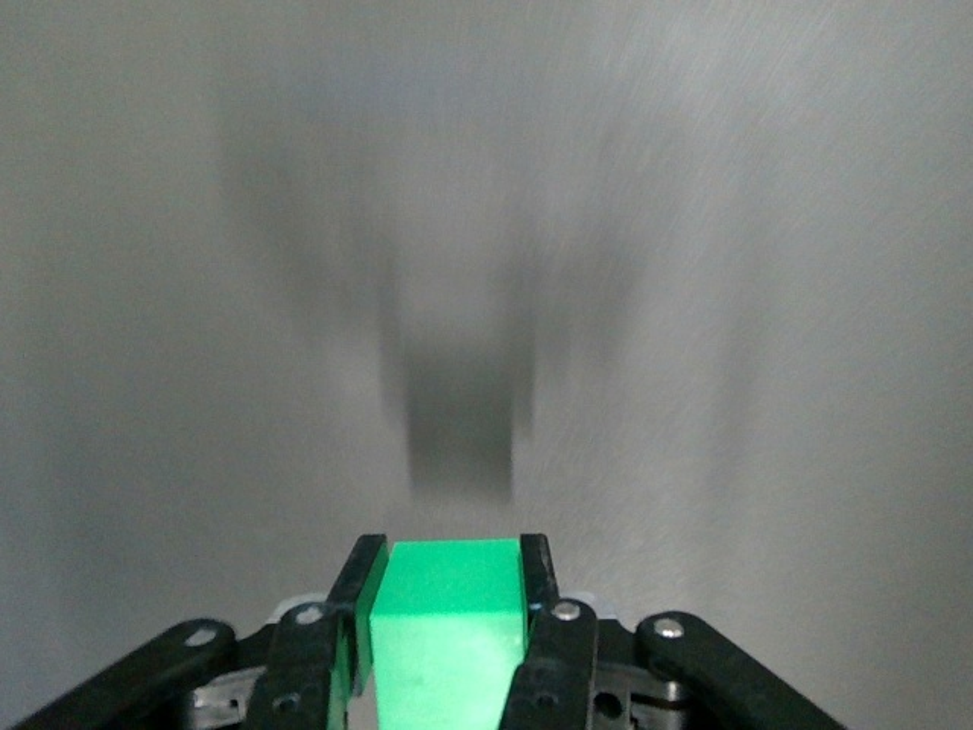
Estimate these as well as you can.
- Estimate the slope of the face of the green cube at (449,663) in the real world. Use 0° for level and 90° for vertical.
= 13°
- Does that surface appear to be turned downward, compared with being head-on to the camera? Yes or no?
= Yes
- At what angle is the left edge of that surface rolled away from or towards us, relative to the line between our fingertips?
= 1° towards us
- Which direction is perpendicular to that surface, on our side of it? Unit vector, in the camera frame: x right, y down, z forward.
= (0.01, 0.08, -1.00)
